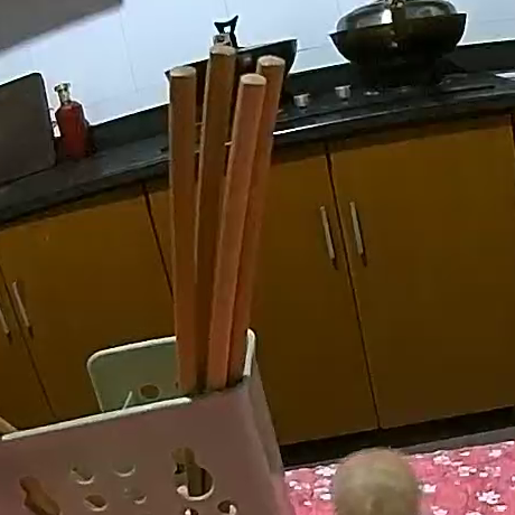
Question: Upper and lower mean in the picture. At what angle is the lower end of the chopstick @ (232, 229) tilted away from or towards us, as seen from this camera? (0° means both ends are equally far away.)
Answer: Away from us by 38°

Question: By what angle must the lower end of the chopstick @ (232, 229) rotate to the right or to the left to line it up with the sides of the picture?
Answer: Turn it to the right by 8°

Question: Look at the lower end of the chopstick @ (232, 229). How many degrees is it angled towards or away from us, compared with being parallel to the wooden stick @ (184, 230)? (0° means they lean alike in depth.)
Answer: Away from us by 2°

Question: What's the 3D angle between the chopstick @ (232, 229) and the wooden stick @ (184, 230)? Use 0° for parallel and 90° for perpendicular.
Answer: 4°

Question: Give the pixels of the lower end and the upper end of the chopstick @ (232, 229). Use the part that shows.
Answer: (214, 386) and (256, 73)

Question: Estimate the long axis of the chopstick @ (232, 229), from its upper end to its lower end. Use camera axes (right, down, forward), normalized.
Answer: (-0.12, 0.78, 0.61)

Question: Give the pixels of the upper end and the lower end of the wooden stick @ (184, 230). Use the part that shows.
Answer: (187, 66) and (189, 394)

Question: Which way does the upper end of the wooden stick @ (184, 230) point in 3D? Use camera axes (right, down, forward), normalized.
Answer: (0.05, -0.80, -0.59)

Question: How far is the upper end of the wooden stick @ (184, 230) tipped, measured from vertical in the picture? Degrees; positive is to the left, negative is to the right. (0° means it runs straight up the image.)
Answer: 0

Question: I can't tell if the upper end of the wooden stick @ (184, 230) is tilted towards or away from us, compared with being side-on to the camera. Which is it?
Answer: Towards us

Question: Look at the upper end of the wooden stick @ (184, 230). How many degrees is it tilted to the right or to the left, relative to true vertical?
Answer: To the right by 12°

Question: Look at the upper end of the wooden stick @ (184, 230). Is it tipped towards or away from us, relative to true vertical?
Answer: Towards us

